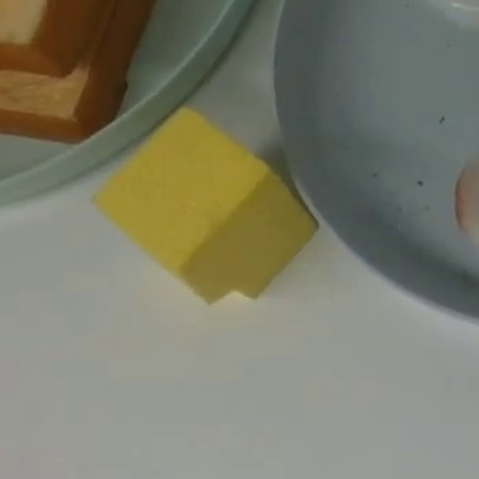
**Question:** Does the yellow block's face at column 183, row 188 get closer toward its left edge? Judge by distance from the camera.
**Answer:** No.

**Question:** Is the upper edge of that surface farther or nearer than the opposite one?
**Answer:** Farther.

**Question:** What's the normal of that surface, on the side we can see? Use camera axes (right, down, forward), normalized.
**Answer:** (-0.38, -0.41, -0.83)

